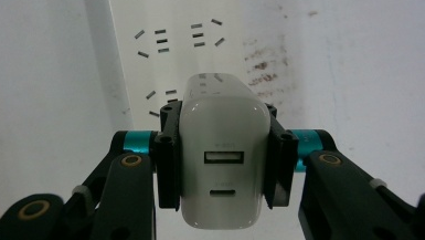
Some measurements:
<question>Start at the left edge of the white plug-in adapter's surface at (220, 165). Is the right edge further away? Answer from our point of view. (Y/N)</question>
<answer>Y</answer>
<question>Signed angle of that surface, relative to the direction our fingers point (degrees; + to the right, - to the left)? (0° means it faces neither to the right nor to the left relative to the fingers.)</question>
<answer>0</answer>
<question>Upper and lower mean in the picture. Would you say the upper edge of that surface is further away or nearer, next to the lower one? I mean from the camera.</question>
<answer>nearer</answer>
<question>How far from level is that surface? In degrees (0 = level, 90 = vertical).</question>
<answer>8 degrees</answer>
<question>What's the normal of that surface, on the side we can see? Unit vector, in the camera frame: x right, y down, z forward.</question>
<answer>(0.10, 0.30, -0.95)</answer>
